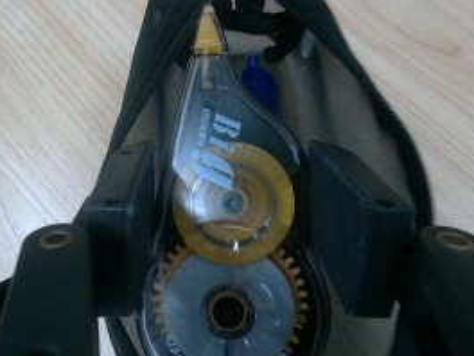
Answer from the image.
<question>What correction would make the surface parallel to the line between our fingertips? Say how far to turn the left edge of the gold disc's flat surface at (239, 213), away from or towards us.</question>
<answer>Turn it towards us by 6°.</answer>
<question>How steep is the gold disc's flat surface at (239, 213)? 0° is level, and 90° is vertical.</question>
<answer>5°.</answer>
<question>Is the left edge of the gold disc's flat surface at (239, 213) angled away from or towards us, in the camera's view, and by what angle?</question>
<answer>Towards us by 2°.</answer>
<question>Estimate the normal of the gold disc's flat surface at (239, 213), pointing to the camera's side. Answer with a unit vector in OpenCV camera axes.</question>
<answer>[0.02, -0.16, -0.99]</answer>
